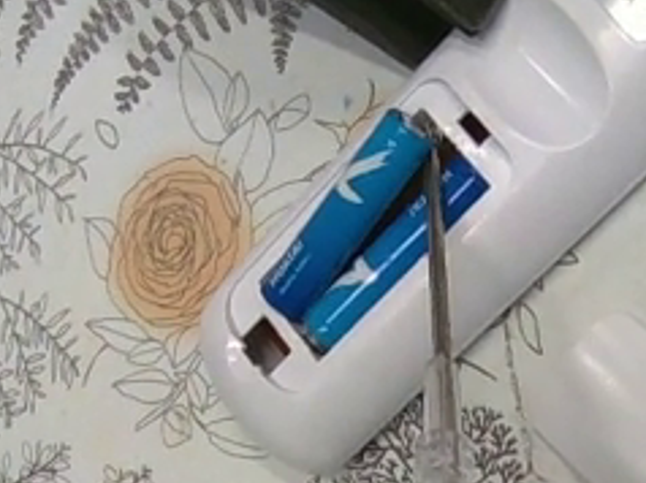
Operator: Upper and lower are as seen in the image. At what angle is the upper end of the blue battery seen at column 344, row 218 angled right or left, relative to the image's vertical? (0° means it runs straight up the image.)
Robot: 36 degrees right.
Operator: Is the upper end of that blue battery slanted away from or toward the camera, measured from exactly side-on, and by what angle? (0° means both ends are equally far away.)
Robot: 18 degrees toward.
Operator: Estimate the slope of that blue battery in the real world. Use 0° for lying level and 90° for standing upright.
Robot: 8 degrees.
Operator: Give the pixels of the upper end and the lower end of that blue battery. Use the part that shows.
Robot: column 413, row 123 and column 277, row 310
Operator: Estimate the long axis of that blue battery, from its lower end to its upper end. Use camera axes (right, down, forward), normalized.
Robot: x=0.56, y=-0.76, z=-0.34
